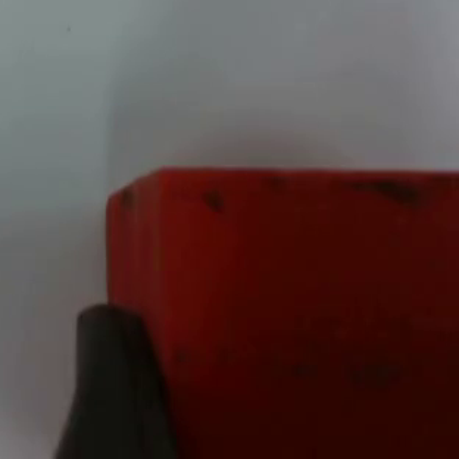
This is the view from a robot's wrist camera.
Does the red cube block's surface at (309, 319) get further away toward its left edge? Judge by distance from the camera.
no
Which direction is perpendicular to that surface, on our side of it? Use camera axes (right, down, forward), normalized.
(0.08, -0.07, -0.99)
